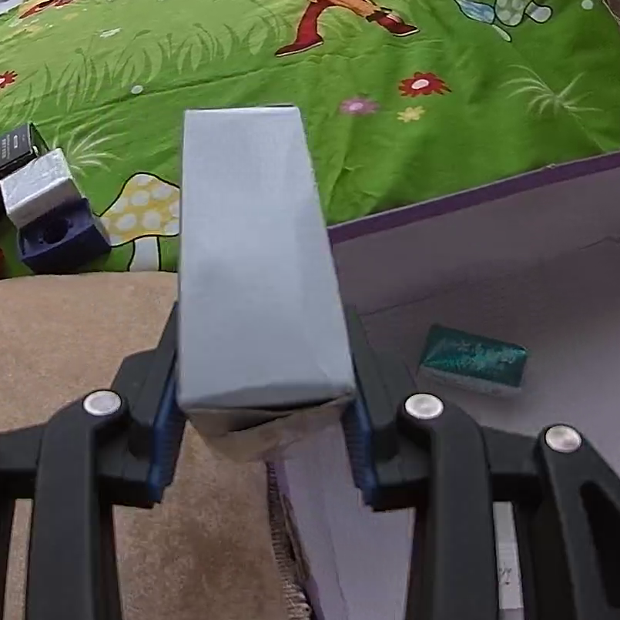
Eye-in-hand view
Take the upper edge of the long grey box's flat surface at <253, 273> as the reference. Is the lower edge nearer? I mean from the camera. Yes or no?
yes
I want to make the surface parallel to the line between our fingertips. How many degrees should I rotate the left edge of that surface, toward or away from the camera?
turn it 1° toward the camera
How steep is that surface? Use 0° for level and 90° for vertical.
9°
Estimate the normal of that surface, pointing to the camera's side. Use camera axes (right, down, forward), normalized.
x=0.07, y=-0.43, z=-0.90
